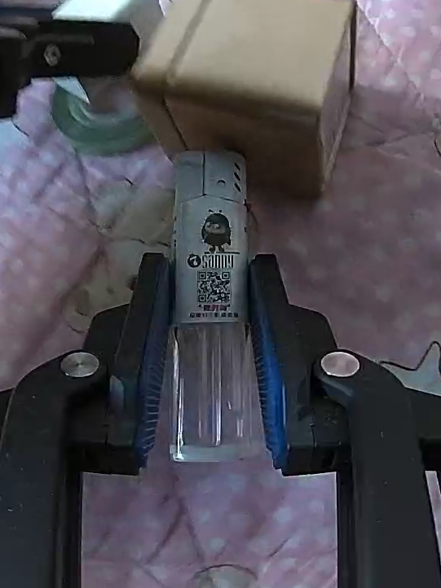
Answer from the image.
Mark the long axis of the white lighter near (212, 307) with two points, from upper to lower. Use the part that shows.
(206, 151) and (219, 461)
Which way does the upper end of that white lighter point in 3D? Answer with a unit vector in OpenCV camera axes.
[-0.05, -0.99, 0.09]
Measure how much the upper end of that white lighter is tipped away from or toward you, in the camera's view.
Away by 4 deg
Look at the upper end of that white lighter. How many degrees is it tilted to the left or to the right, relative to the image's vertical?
Left by 3 deg
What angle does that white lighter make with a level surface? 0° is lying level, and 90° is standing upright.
7 deg
